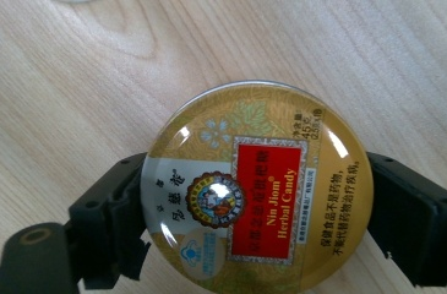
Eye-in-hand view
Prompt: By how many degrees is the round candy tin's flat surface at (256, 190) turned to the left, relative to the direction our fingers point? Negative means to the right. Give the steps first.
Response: Normal (right, down, forward): (-0.09, 0.18, -0.98)
Fingers: (0.02, -0.31, 0.95)
Result: 4

